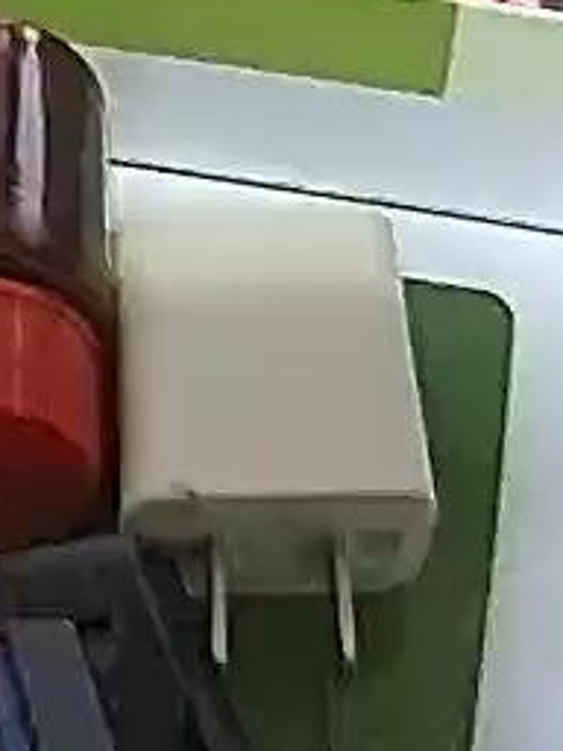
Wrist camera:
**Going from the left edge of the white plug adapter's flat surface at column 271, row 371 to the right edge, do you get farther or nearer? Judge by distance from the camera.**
farther

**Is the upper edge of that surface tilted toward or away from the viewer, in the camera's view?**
away from the viewer

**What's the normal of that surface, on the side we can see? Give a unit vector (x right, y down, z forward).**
x=0.13, y=-0.60, z=-0.79

